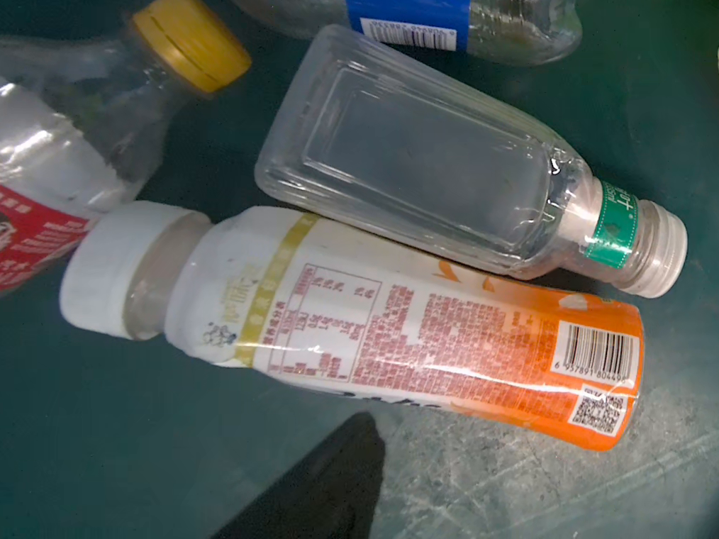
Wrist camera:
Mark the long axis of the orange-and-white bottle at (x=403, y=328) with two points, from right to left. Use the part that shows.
(x=640, y=386) and (x=77, y=249)
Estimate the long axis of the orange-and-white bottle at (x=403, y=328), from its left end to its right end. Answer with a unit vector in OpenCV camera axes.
x=0.94, y=0.31, z=-0.11
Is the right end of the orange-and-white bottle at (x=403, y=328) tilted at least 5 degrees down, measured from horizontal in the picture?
Yes
